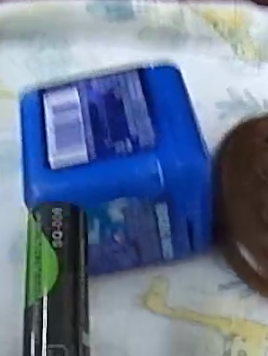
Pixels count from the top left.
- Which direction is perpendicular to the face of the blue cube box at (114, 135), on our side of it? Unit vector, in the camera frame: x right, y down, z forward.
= (-0.05, -0.60, -0.80)
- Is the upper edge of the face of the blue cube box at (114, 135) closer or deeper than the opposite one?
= deeper
